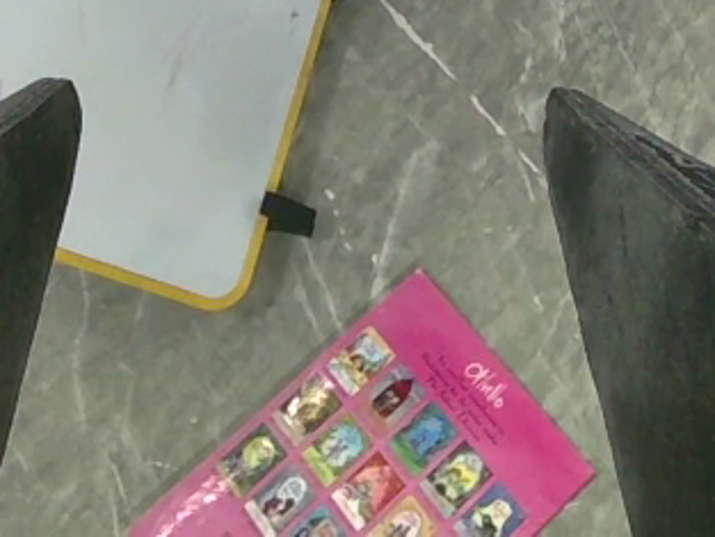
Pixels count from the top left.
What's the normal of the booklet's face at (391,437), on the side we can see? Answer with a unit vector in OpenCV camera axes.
x=-0.02, y=-0.15, z=-0.99
